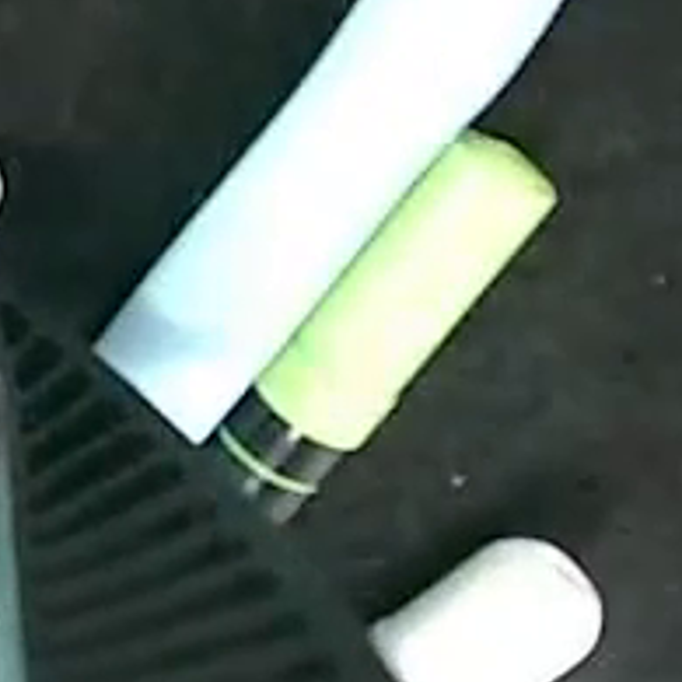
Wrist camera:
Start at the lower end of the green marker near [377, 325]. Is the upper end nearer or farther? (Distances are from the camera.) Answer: nearer
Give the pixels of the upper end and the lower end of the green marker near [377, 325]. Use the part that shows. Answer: [522, 154] and [237, 491]
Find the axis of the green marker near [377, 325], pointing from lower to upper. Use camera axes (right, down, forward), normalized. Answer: [0.60, -0.74, -0.30]
